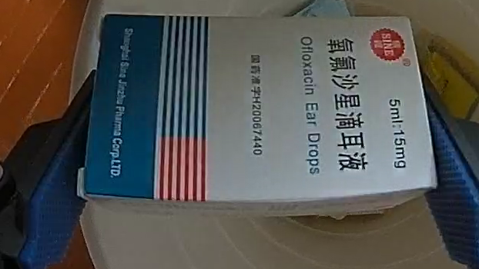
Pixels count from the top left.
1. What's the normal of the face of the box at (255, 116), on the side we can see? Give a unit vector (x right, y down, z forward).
(0.04, -0.25, -0.97)
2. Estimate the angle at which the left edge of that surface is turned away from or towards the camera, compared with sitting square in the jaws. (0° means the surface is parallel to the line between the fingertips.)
3° towards
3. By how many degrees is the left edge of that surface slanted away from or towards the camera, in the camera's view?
4° towards
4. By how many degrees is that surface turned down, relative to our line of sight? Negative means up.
-17
